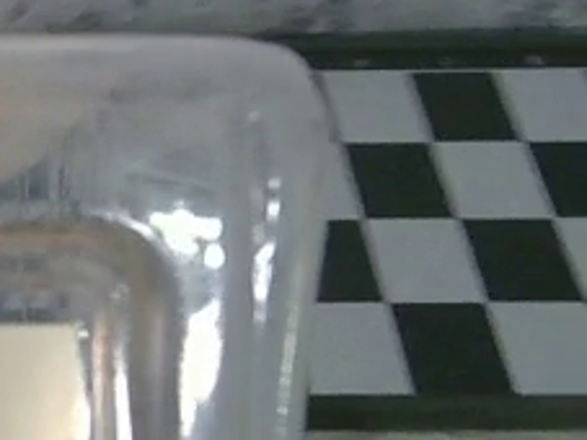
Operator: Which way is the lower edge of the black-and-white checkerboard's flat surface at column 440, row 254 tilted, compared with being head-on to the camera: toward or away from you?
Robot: Toward me.
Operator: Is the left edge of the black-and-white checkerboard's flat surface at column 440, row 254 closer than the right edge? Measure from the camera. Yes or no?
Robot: Yes.
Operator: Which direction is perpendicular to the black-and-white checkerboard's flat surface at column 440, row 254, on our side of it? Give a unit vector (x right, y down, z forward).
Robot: [0.36, -0.51, -0.78]
